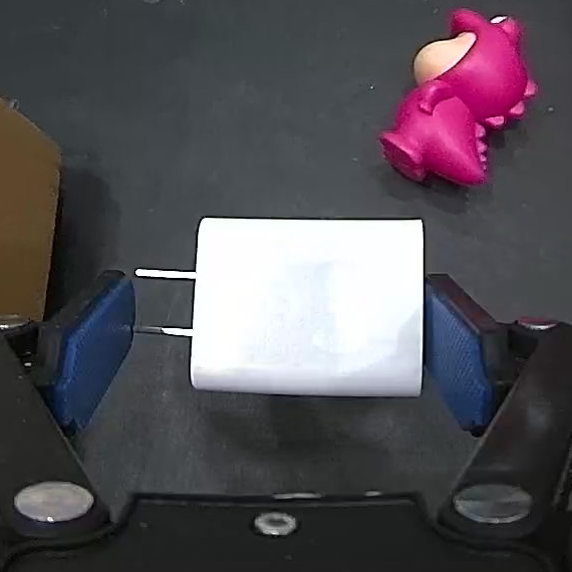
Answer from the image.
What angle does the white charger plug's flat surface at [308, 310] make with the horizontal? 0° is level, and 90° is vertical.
1°
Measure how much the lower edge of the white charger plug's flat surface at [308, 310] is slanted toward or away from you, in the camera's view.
toward by 8°
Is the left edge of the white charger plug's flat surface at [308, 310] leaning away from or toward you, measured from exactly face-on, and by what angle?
away by 5°
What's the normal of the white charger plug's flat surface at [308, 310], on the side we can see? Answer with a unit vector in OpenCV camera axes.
x=-0.11, y=-0.17, z=-0.98
